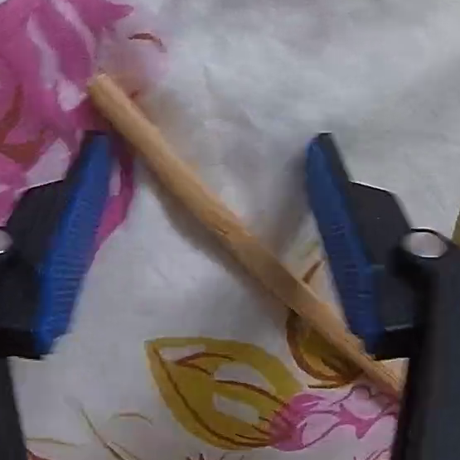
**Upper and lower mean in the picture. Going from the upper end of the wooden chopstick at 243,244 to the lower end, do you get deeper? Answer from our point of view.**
Yes

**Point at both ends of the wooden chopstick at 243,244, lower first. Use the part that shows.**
404,393 and 91,79

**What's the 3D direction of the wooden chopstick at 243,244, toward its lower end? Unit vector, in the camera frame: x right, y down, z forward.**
(0.65, 0.69, 0.31)

